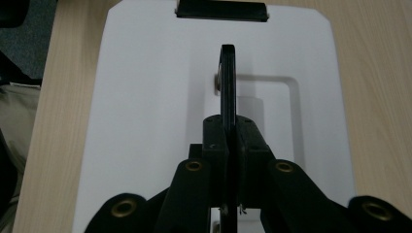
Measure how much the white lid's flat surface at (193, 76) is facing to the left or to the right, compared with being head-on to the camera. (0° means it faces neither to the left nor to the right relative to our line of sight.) Right by 1°
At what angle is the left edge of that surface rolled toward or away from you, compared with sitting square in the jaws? Toward by 4°
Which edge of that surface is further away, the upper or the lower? Upper
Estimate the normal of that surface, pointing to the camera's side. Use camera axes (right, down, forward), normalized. x=0.08, y=-0.19, z=-0.98
